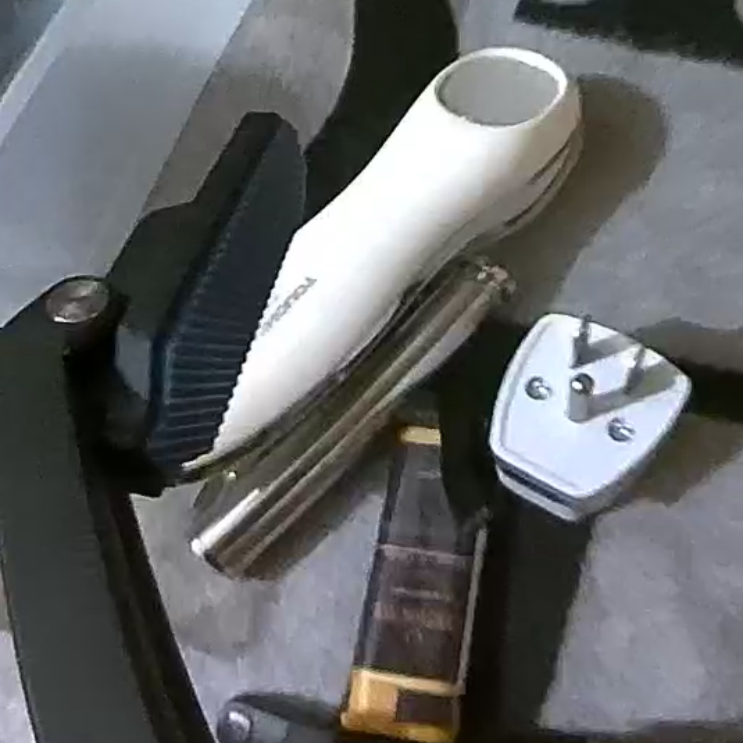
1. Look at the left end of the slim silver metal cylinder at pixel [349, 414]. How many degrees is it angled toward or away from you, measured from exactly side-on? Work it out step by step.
Ends: left [200, 556]; right [494, 263]
Axis, right to left (right, down, forward): (-0.68, 0.72, -0.11)
Result: toward by 3°
